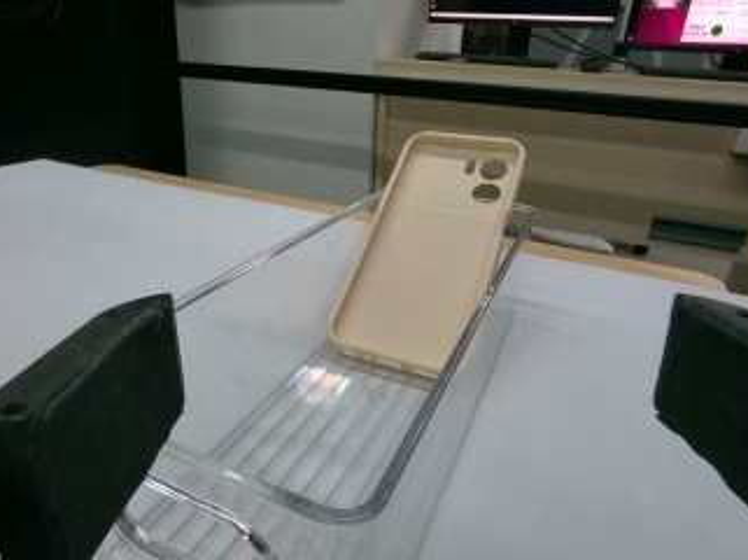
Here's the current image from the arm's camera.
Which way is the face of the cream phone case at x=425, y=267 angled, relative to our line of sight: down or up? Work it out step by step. Normal (right, down, forward): [-0.15, -0.55, -0.82]
Result: Up.
